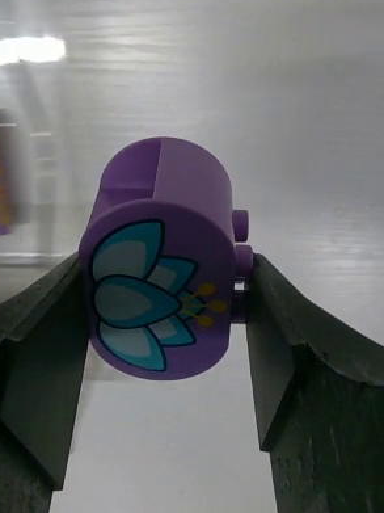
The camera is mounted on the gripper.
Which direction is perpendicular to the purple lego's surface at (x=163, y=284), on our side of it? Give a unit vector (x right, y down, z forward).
(-0.03, 0.63, -0.77)
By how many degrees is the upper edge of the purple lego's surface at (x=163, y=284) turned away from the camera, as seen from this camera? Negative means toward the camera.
-43
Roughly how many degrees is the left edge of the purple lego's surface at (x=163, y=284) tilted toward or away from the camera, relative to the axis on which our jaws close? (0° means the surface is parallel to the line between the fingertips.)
2 degrees away from the camera.
